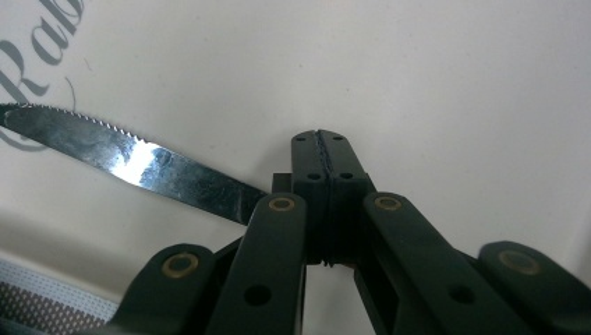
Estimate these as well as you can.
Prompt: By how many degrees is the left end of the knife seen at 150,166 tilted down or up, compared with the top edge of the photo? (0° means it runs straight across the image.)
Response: 23° up.

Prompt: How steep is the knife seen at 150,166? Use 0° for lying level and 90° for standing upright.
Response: 1°.

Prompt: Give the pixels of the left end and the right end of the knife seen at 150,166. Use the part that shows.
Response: 0,104 and 258,211

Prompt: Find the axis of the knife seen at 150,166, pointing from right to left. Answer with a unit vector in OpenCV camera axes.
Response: (-0.92, -0.39, -0.08)

